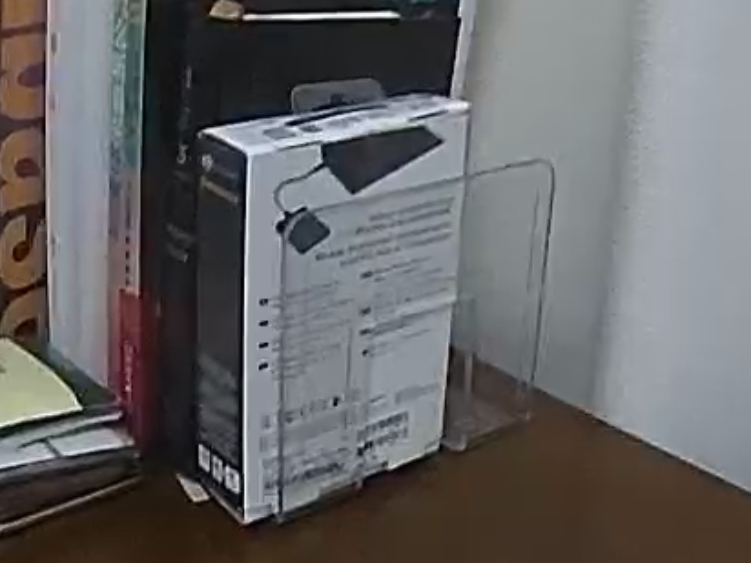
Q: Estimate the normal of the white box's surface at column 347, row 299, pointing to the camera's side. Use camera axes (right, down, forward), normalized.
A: (0.62, 0.31, -0.72)
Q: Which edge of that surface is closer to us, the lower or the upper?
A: Upper.
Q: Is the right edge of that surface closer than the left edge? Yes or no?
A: No.
